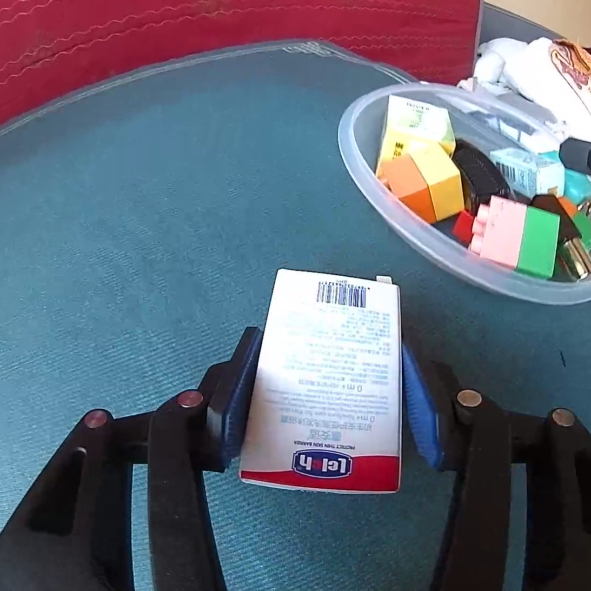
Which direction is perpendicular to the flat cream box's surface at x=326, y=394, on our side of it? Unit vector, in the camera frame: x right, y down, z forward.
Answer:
[0.00, -0.44, -0.90]
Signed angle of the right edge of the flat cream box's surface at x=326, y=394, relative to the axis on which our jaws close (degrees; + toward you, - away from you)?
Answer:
-4
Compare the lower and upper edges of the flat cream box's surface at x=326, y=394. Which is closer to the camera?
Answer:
The lower edge.
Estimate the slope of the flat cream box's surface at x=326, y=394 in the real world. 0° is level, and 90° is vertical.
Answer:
7 degrees.
